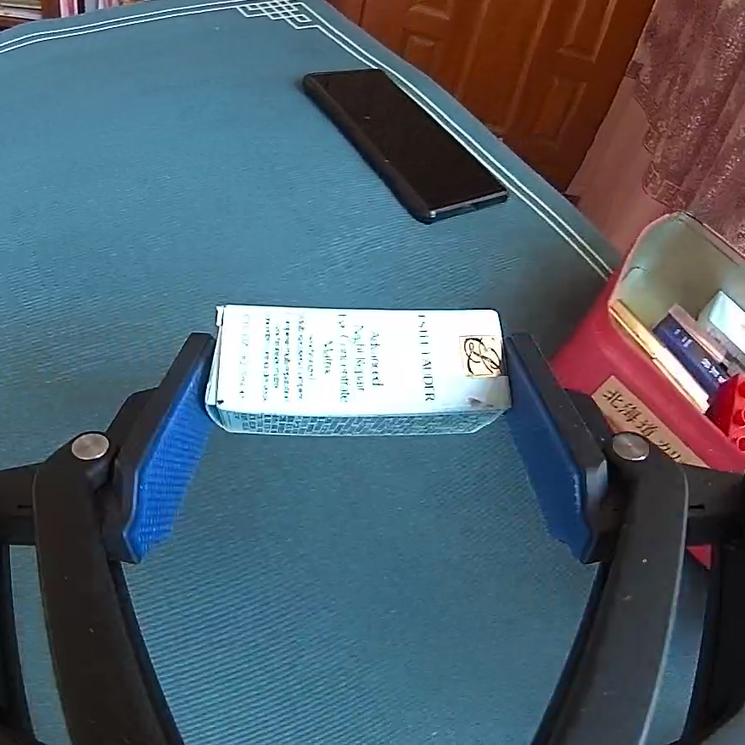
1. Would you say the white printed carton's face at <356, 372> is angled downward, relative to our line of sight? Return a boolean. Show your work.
Normal (right, down, forward): [0.16, -0.29, -0.94]
Result: False
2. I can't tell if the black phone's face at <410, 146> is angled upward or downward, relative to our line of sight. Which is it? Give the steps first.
Normal (right, down, forward): [0.23, -0.49, -0.84]
Result: Up
